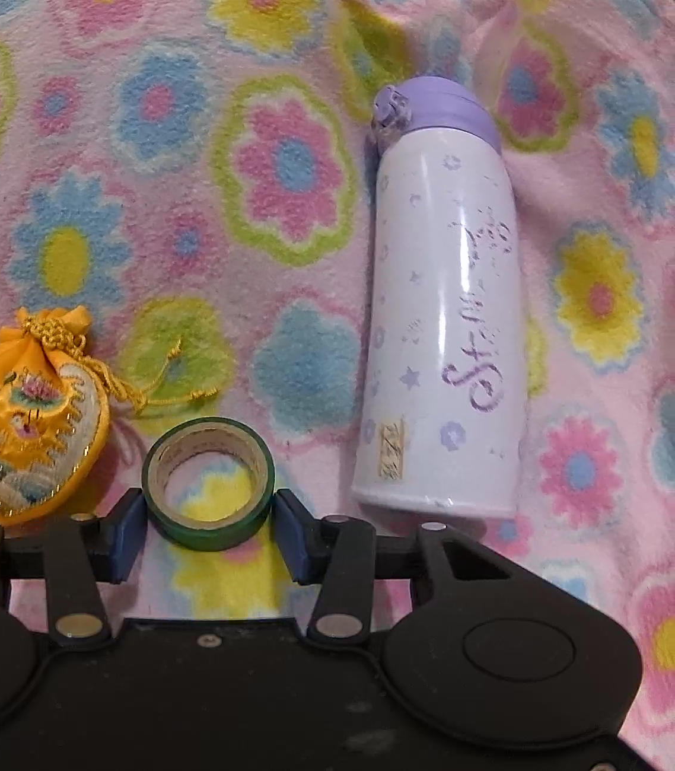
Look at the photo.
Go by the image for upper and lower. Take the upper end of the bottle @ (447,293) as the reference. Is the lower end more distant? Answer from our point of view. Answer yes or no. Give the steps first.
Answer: Ends: lower (428,512); upper (427,76)
Axis, upper to lower (right, down, forward): [-0.13, 0.97, -0.21]
Result: no
